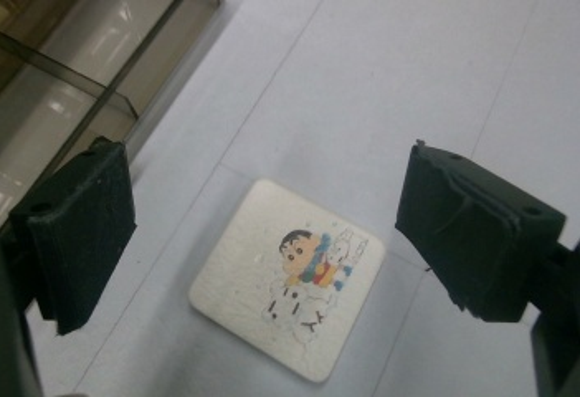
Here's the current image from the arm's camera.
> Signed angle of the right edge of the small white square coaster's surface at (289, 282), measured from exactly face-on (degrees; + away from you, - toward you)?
5
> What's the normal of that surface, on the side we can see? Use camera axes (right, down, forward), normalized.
x=0.09, y=-0.31, z=-0.95
